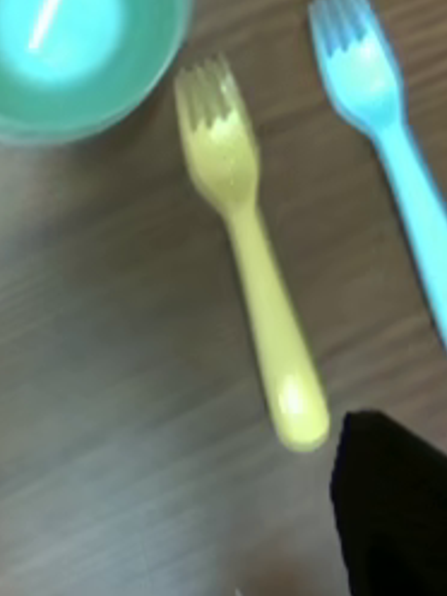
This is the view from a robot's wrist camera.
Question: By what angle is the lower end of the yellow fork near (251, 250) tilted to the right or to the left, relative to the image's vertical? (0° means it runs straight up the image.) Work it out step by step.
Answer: Ends: lower (311, 450); upper (195, 65)
Result: 17° right

